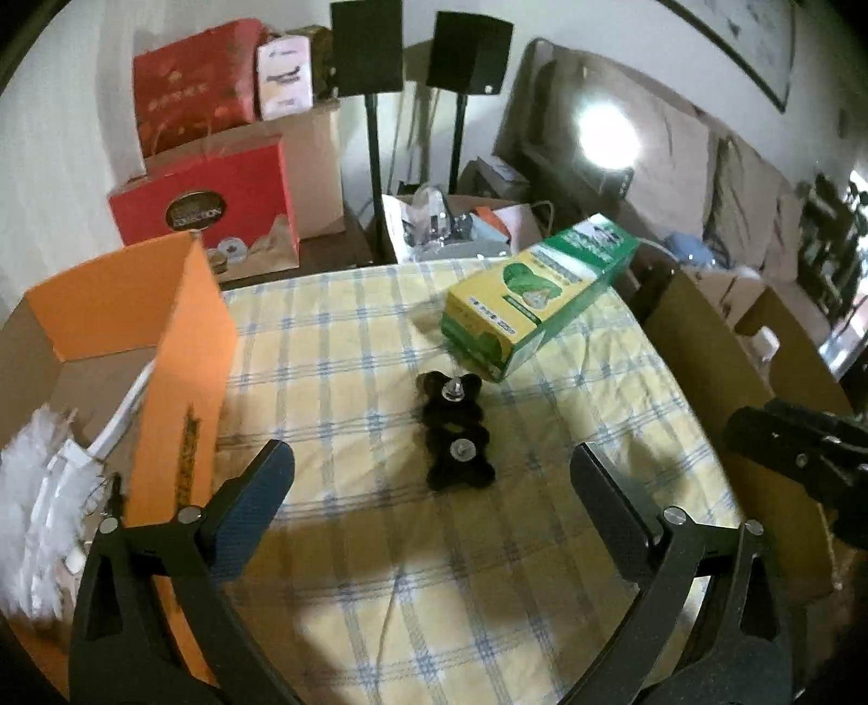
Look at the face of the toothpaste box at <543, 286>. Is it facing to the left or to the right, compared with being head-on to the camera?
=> To the right
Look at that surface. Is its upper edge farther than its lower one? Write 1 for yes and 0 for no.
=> 1
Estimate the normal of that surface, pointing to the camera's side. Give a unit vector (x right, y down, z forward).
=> [0.10, -0.61, -0.79]
